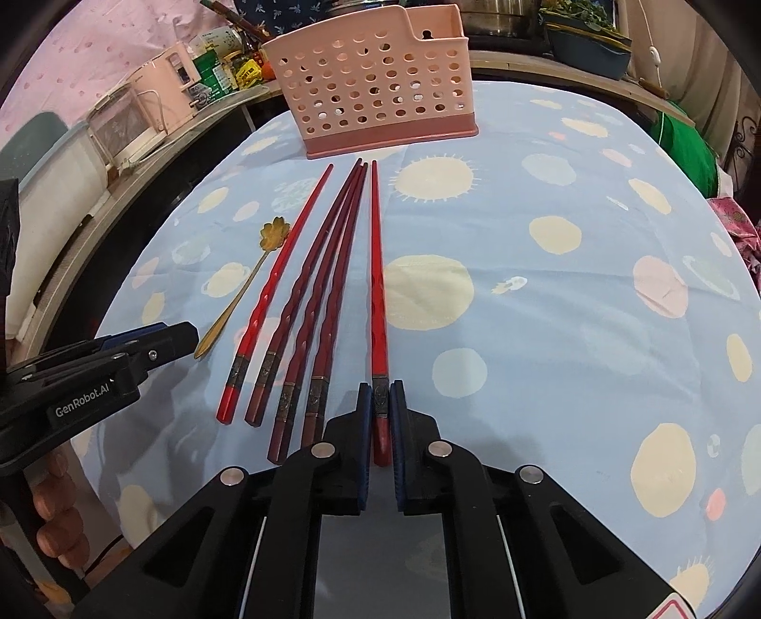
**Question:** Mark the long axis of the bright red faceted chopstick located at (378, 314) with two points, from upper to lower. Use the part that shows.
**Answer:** (374, 161) and (382, 466)

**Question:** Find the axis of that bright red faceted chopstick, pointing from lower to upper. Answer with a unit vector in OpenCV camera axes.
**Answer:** x=-0.03, y=-0.80, z=0.59

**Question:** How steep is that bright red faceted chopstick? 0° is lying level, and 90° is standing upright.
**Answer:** 2 degrees

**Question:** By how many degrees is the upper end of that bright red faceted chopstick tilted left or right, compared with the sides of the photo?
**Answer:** left by 2 degrees

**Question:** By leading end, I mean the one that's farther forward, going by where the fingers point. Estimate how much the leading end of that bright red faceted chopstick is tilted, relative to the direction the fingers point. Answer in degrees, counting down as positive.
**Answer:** -41

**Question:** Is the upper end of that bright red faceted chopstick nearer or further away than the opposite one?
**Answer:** further away

